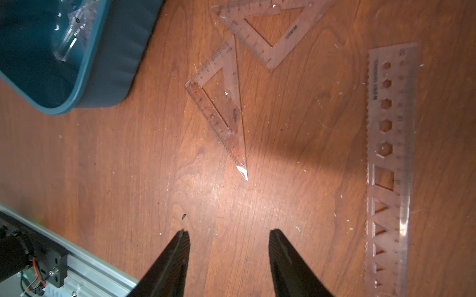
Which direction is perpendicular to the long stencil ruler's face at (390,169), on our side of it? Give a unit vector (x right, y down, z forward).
(-0.23, 0.15, -0.96)
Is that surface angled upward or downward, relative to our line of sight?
Down.
